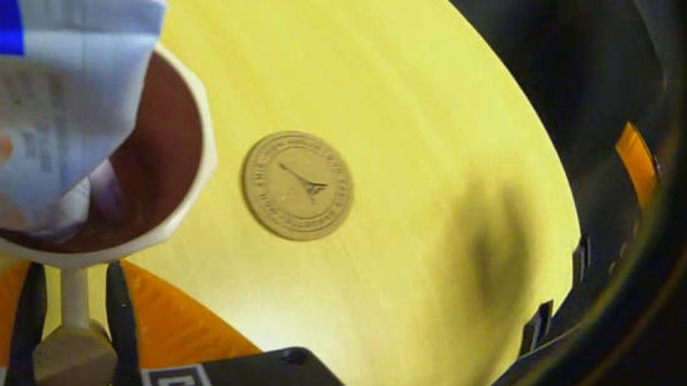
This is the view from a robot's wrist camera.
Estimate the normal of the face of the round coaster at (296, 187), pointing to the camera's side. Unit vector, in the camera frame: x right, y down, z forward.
[0.55, -0.31, -0.78]
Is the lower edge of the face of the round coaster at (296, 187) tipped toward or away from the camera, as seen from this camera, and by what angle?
toward by 21°
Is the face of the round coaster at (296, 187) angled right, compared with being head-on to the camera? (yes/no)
yes
